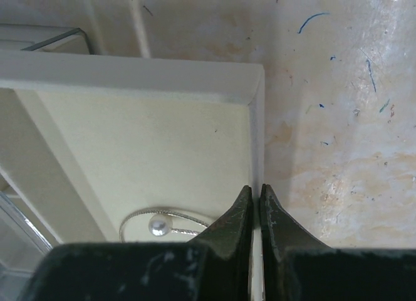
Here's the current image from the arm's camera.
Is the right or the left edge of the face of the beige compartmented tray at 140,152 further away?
left

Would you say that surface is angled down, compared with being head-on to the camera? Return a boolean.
true

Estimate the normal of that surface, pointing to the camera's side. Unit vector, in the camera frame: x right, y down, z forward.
(-0.30, 0.60, -0.74)

